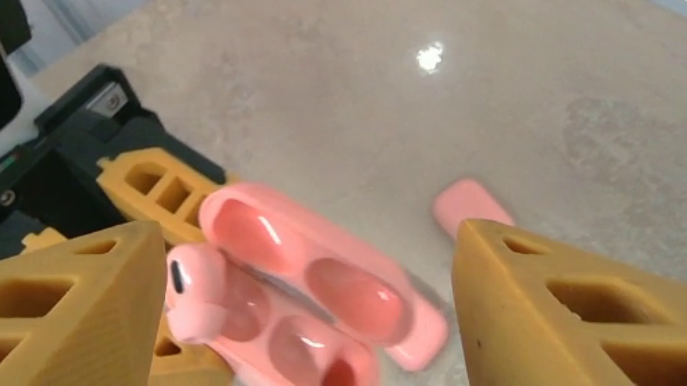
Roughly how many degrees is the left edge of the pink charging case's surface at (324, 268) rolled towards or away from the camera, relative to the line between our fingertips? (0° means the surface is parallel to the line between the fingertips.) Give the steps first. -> Normal (right, down, forward): [-0.27, 0.43, -0.86]
Line between the fingertips: [1.00, -0.01, 0.05]
Result: 19° away
